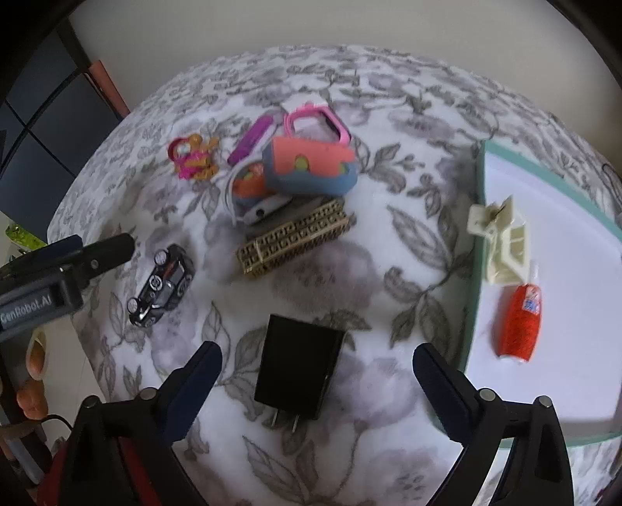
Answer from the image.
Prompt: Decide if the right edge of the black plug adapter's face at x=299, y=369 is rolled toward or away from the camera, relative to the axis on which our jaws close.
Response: toward the camera

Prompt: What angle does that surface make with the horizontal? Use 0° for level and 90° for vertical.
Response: 5°

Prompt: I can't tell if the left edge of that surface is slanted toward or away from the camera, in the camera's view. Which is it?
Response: away from the camera

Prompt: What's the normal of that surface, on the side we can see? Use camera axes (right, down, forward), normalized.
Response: x=-0.20, y=-0.35, z=-0.91

